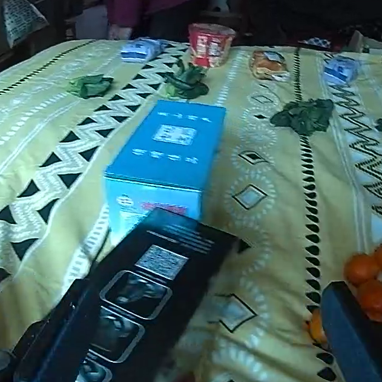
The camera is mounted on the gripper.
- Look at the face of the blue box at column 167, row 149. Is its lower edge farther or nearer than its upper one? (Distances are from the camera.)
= nearer
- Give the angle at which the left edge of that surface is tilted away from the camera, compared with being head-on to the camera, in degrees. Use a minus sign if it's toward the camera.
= -4
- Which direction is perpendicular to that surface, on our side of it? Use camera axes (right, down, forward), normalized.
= x=0.06, y=-0.82, z=-0.58
